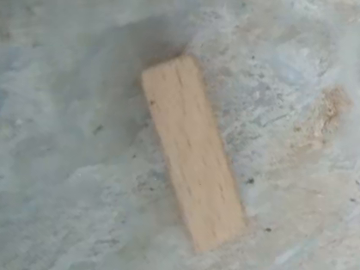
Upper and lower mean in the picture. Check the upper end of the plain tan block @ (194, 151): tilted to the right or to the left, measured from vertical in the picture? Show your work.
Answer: Ends: upper (169, 59); lower (219, 244)
Result: To the left
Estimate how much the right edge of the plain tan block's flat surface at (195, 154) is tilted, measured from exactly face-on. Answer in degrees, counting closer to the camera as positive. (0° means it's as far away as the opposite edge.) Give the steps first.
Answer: Normal (right, down, forward): (0.03, -0.06, -1.00)
Result: -3
